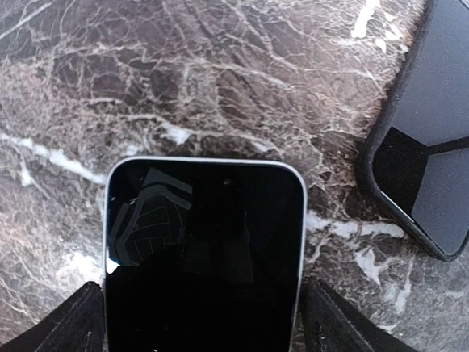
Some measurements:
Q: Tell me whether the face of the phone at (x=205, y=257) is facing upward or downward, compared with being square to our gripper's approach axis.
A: up
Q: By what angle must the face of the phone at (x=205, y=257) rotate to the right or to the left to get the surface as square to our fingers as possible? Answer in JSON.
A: {"turn": "right", "degrees": 2}
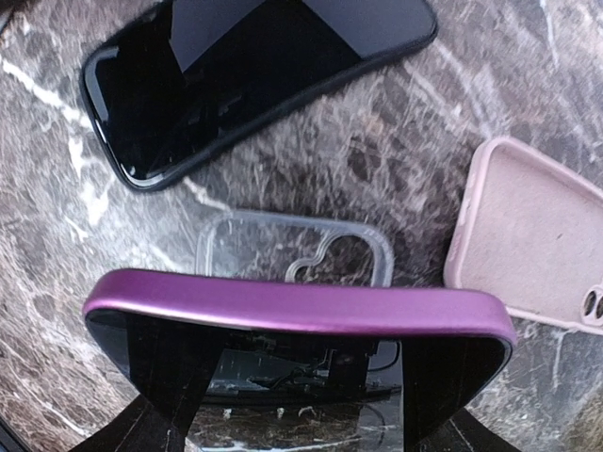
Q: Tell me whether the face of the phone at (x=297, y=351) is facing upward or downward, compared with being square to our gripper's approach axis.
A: down
